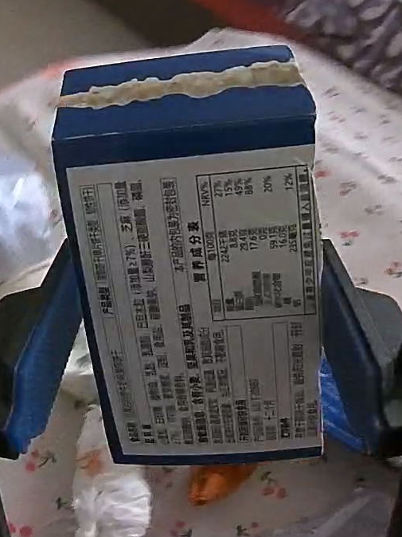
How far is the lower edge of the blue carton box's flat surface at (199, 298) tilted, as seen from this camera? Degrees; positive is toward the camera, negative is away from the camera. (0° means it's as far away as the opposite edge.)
-26
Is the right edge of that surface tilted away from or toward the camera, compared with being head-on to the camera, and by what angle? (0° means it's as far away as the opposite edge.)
Toward the camera by 3°
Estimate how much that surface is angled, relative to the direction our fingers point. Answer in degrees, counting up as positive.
9
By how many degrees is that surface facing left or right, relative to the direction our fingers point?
Left by 3°
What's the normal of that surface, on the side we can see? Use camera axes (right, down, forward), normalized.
[-0.04, 0.38, -0.92]
